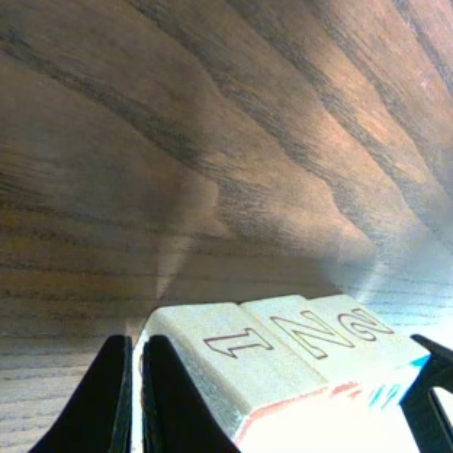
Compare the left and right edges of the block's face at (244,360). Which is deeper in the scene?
the right edge

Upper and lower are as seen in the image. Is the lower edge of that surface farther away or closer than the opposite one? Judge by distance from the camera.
closer

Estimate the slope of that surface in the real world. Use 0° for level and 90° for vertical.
90°

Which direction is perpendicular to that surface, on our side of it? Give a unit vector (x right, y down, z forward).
[0.39, -0.88, -0.28]

